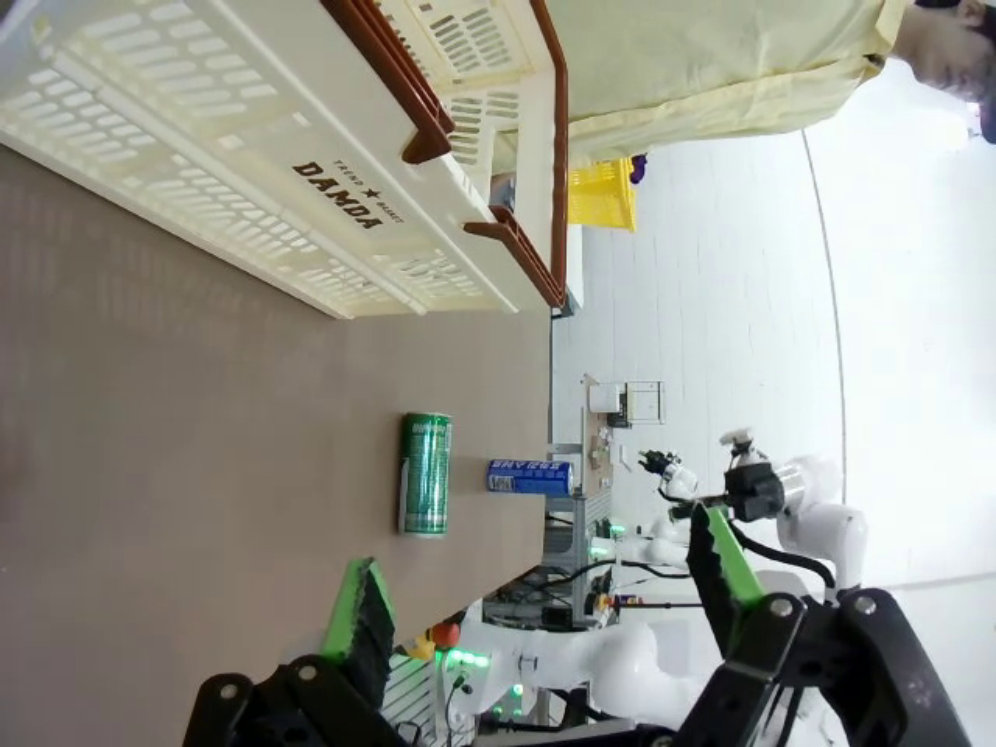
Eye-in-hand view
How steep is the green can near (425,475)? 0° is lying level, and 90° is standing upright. 1°
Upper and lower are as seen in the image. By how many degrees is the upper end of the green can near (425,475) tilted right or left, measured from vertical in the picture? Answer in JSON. {"direction": "right", "degrees": 2}
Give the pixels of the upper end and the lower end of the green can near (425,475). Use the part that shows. (427,413) and (423,536)
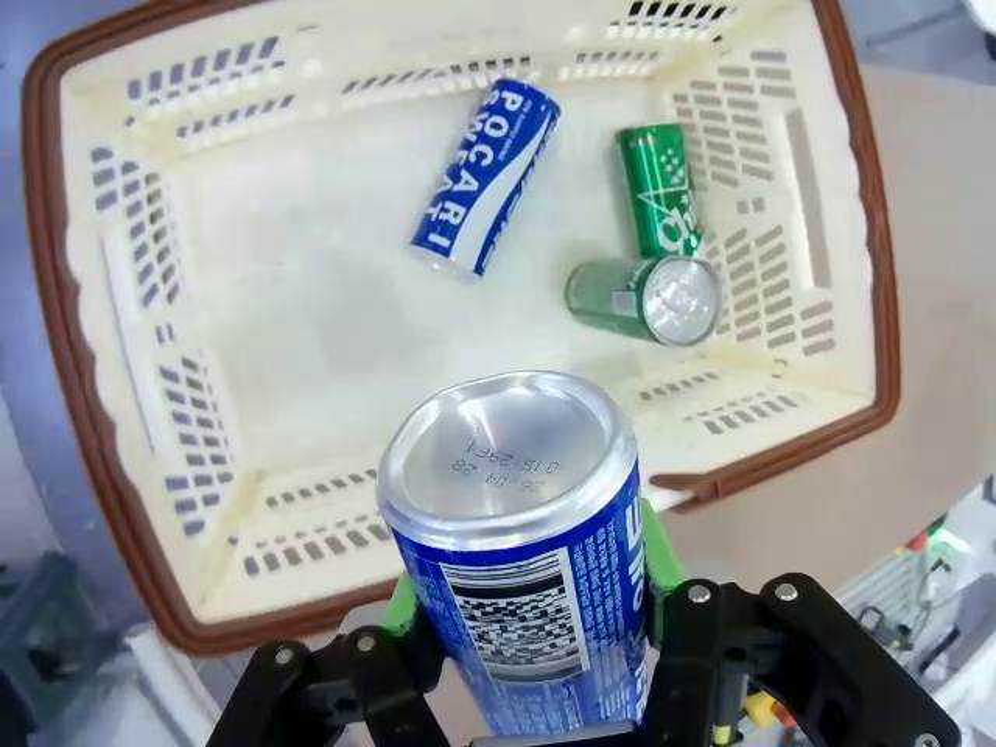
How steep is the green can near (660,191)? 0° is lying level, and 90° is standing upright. 2°
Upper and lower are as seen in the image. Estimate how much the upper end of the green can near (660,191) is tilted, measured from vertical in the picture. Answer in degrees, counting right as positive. -12
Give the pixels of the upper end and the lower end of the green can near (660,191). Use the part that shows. (645,126) and (673,257)
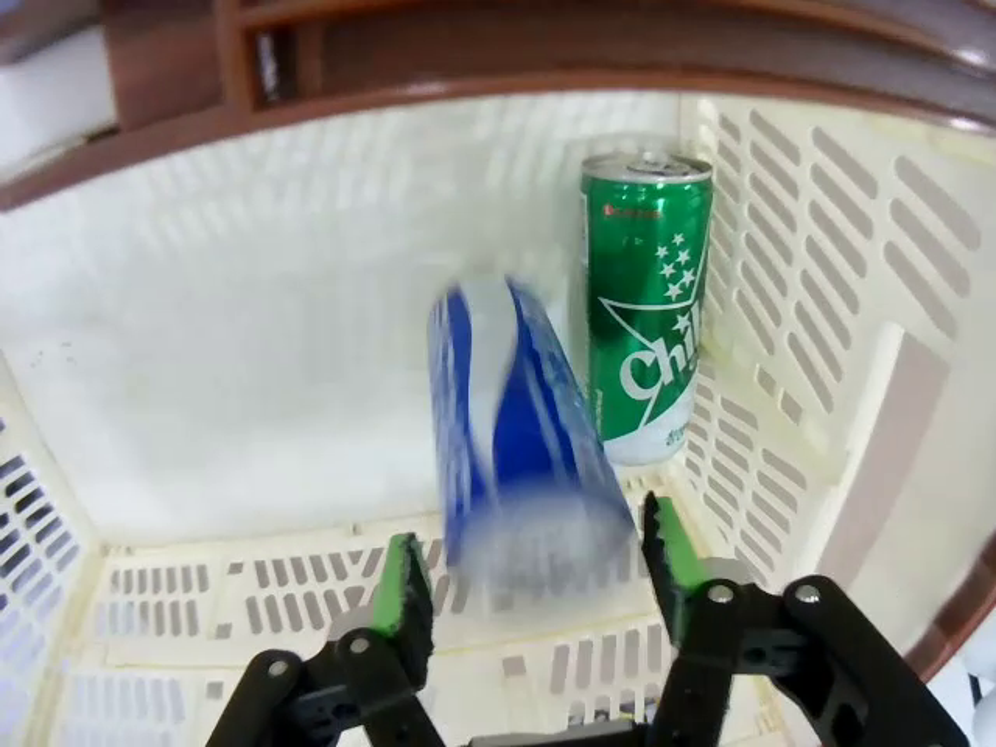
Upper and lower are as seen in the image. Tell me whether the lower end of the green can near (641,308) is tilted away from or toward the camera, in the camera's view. away
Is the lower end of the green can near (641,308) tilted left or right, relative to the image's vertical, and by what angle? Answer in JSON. {"direction": "left", "degrees": 1}
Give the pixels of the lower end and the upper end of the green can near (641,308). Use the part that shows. (635,463) and (641,153)
